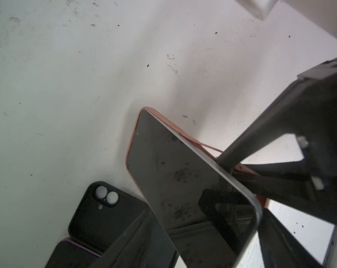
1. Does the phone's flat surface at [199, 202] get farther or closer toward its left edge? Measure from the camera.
farther
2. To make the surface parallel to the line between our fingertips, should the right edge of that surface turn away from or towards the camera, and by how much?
turn it away from the camera by 36°
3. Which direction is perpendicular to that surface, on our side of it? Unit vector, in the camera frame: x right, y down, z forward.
(-0.76, -0.05, -0.65)
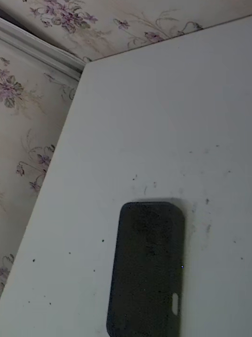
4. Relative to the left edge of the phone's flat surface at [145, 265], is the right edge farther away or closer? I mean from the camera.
closer
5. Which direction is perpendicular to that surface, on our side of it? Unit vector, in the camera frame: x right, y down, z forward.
(-0.68, -0.39, -0.62)
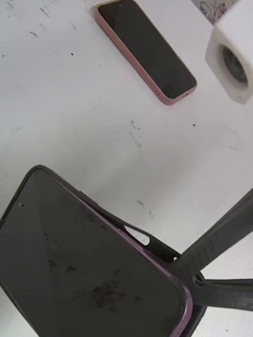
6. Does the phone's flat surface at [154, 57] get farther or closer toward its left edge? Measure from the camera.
closer
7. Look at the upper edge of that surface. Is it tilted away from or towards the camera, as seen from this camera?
away
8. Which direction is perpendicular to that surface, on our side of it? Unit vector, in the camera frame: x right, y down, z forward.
(0.28, -0.51, -0.81)
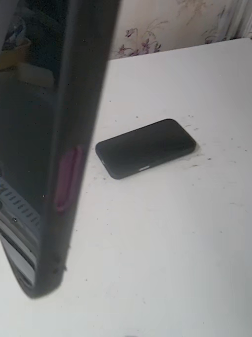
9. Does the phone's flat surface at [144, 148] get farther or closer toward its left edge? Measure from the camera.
closer
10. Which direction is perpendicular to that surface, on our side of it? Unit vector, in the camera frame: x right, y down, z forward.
(0.13, -0.62, -0.77)
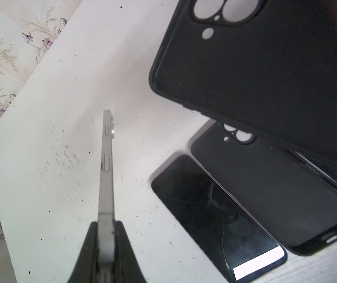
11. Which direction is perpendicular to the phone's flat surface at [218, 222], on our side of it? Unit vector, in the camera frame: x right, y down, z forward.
(-0.10, -0.07, -0.99)
